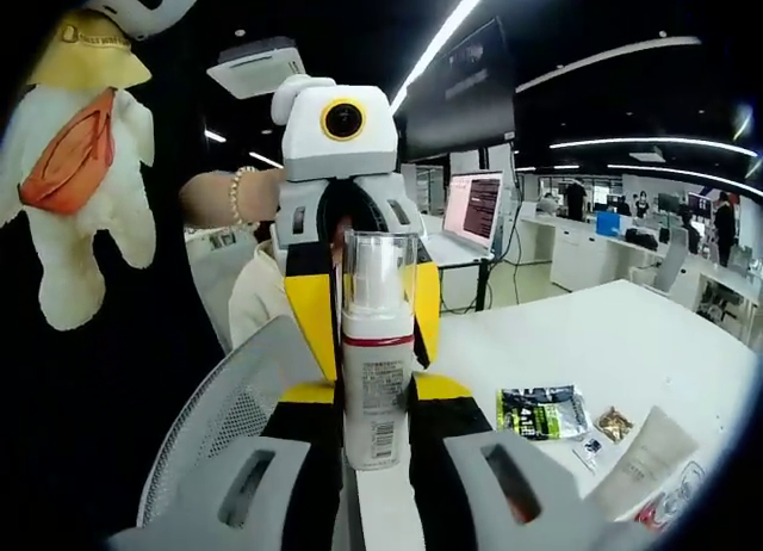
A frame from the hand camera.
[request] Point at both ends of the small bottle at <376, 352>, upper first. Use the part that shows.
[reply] <381, 231> and <370, 470>
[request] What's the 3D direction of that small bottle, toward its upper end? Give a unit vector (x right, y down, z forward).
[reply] x=0.04, y=-1.00, z=-0.04
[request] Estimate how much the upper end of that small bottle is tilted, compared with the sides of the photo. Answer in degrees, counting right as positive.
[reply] 3
